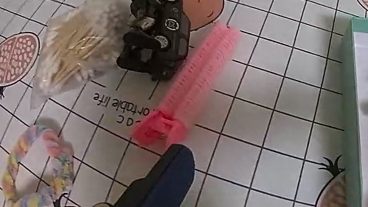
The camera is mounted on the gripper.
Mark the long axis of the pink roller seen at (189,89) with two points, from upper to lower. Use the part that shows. (232,25) and (150,154)
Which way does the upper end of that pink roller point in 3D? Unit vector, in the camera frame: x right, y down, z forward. (0.52, -0.80, 0.30)
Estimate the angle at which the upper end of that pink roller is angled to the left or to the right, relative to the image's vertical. Right by 32°.
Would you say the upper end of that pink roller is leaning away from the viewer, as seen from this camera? Yes.
